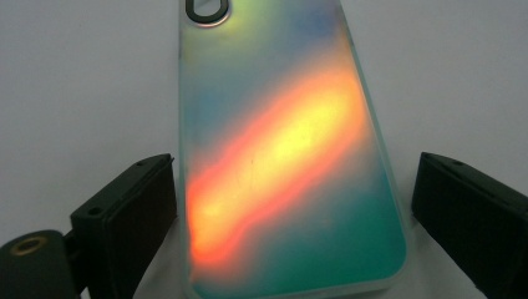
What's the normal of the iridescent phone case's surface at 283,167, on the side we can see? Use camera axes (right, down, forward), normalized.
x=-0.02, y=-0.32, z=-0.95
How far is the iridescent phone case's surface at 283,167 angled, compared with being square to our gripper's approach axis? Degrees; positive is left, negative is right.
1
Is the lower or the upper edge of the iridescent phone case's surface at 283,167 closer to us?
The lower edge
